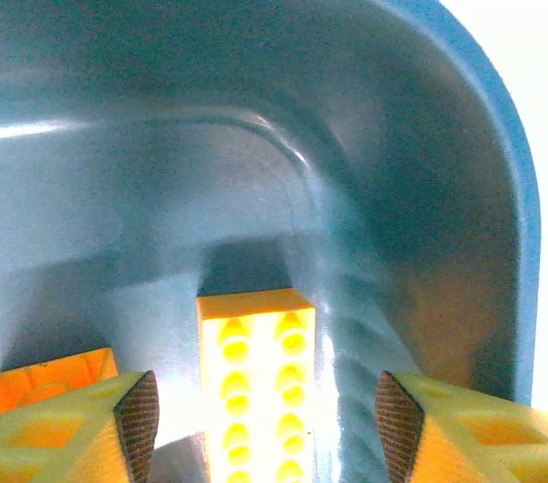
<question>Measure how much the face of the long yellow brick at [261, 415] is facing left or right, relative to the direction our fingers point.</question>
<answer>right by 14°</answer>
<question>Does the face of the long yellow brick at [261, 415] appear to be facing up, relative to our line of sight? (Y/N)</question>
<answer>N</answer>
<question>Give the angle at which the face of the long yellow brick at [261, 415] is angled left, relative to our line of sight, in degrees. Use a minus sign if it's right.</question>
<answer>-16</answer>
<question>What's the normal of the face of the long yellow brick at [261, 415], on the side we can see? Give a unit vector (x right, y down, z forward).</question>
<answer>[0.26, 0.22, -0.94]</answer>
